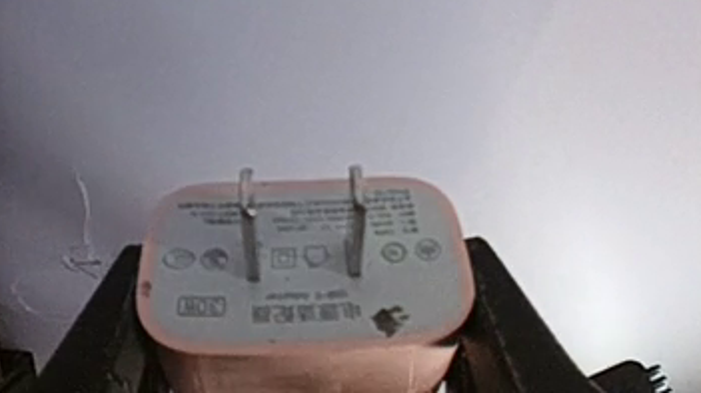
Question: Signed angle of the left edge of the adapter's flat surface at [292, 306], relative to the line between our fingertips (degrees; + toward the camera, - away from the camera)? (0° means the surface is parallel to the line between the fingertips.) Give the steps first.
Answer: Normal (right, down, forward): (0.05, -0.46, -0.89)
Line between the fingertips: (1.00, -0.03, 0.05)
Result: 1

